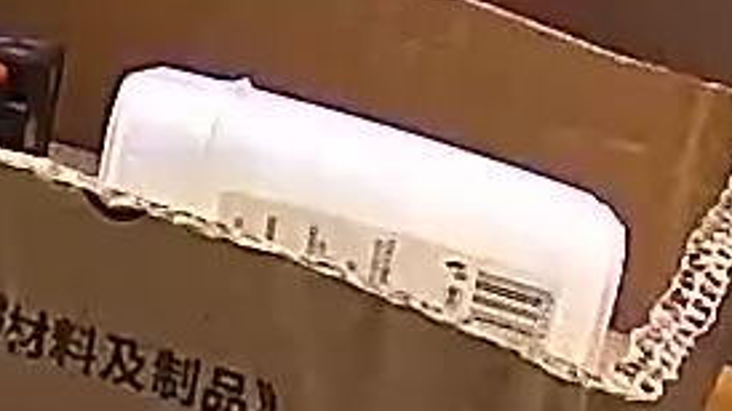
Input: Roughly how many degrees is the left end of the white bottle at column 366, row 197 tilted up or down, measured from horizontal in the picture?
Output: 21 degrees up
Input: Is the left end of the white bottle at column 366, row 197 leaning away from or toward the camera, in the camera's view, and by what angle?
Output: 4 degrees away from the camera
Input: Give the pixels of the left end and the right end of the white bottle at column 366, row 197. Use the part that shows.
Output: column 110, row 109 and column 617, row 299
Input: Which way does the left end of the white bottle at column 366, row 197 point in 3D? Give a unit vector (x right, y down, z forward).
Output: x=-0.94, y=-0.33, z=0.07
